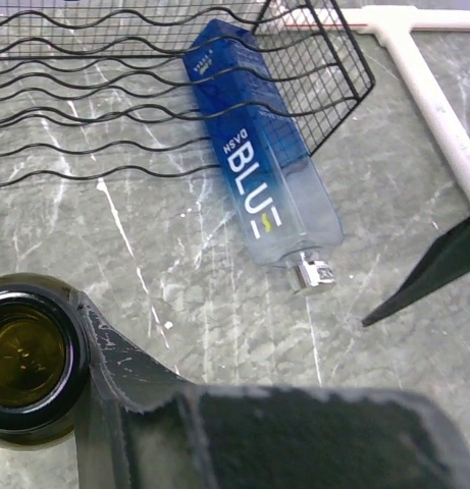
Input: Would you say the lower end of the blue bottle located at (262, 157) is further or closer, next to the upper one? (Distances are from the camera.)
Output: Closer.
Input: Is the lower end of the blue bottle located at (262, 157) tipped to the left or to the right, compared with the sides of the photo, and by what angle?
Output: To the right by 23°.
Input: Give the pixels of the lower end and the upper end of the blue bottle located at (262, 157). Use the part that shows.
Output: (317, 291) and (205, 25)
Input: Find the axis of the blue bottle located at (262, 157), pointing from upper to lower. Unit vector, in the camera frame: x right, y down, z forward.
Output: x=0.29, y=0.89, z=-0.34
